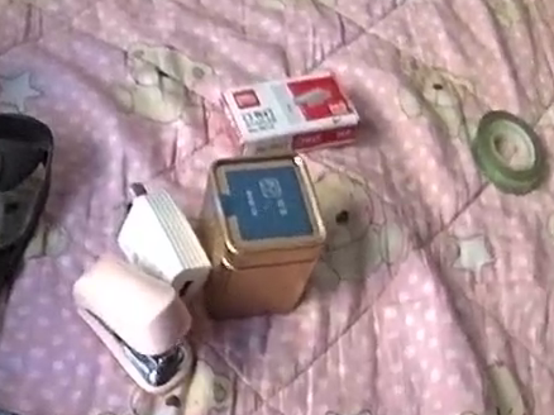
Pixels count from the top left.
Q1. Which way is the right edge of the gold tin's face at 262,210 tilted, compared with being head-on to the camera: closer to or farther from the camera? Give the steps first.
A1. Normal (right, down, forward): x=0.24, y=-0.59, z=-0.77
Result: farther

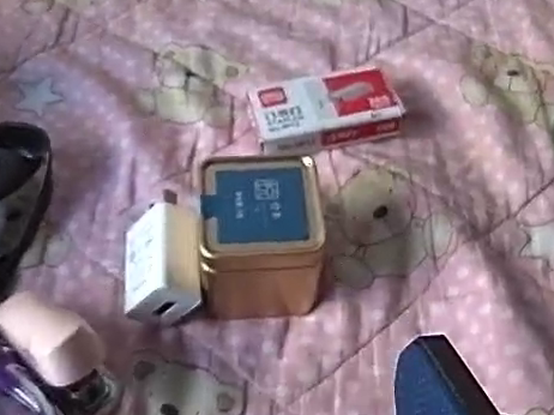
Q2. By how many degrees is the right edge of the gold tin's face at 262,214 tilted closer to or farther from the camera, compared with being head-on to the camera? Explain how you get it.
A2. Normal (right, down, forward): x=0.04, y=-0.57, z=-0.82
Result: 1° farther

